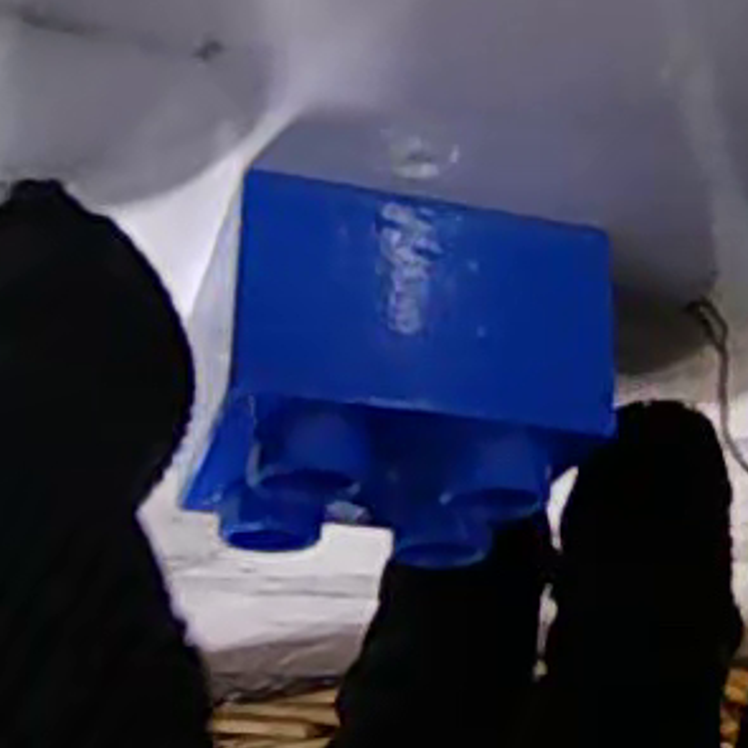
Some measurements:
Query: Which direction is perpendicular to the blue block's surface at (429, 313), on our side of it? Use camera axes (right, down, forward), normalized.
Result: [0.25, -0.35, -0.90]
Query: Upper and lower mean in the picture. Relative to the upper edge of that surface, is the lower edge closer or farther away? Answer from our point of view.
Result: closer
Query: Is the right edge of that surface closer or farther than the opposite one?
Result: farther
